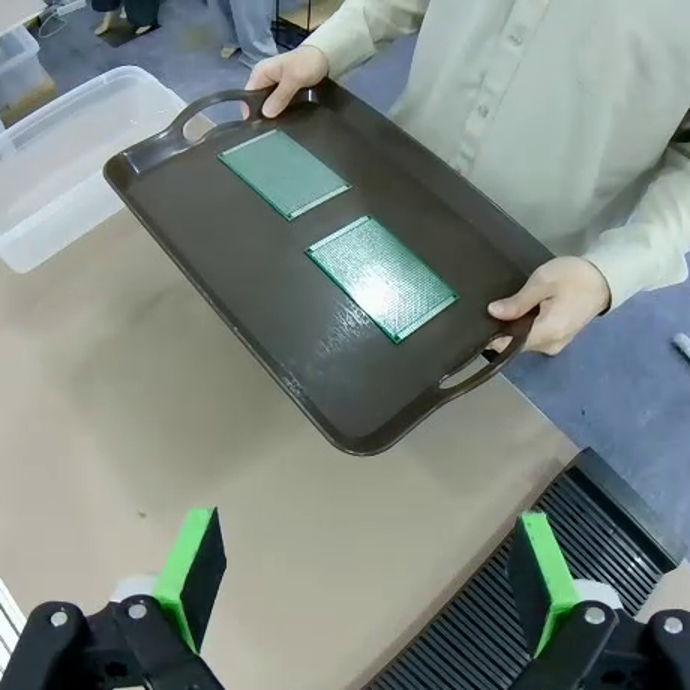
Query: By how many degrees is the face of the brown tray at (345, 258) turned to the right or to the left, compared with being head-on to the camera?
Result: 9° to the right
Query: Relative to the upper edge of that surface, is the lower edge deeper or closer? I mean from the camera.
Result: Closer
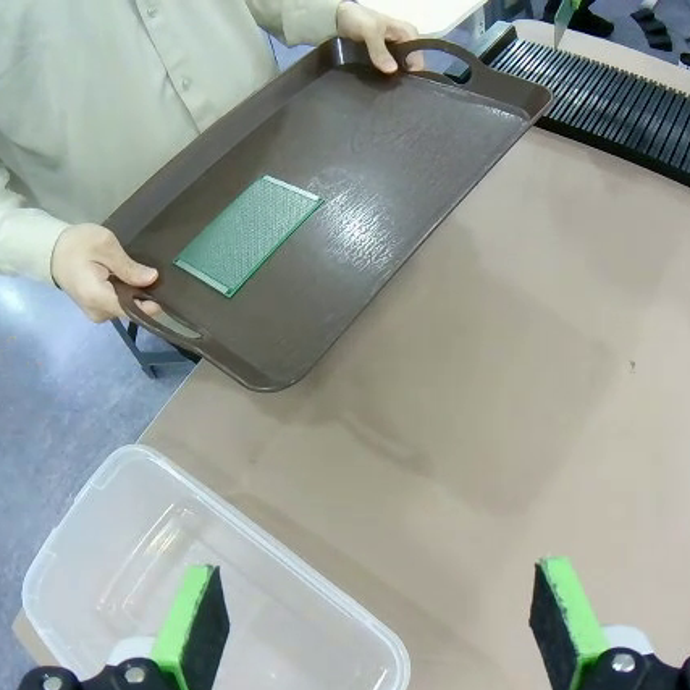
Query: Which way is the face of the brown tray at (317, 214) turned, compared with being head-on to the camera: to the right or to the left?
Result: To the left
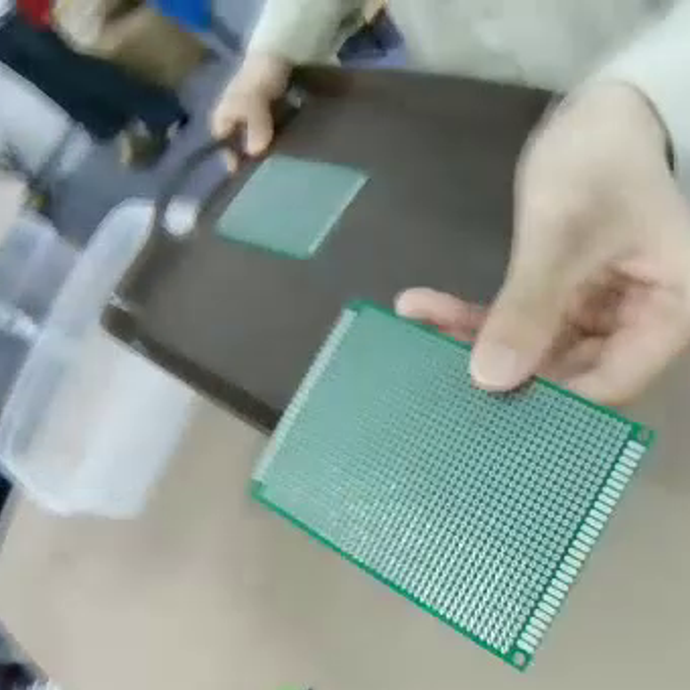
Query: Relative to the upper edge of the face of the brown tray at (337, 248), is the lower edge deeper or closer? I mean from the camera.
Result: Closer
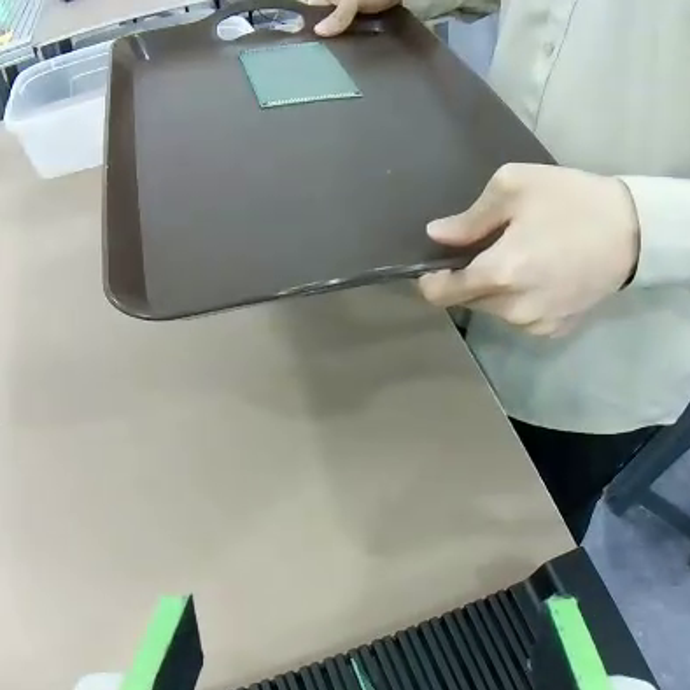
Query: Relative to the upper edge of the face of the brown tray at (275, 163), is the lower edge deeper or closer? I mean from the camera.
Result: Closer
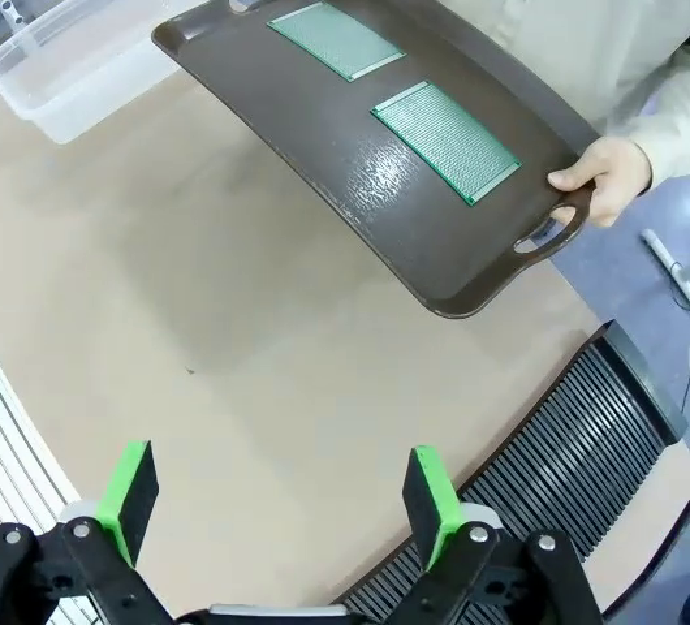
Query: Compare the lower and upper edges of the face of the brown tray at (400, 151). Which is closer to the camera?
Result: The lower edge
